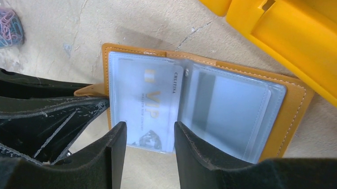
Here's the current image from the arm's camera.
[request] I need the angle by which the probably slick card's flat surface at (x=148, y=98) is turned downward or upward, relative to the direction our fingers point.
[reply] 25° up.
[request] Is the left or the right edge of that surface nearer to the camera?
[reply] Right.
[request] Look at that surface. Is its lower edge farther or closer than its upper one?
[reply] Farther.
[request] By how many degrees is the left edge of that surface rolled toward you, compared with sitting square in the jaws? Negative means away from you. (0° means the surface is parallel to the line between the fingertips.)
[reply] -18
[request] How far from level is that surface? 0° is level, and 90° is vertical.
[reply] 15°.
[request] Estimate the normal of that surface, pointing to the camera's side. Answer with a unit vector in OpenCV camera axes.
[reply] (-0.24, 0.37, -0.90)
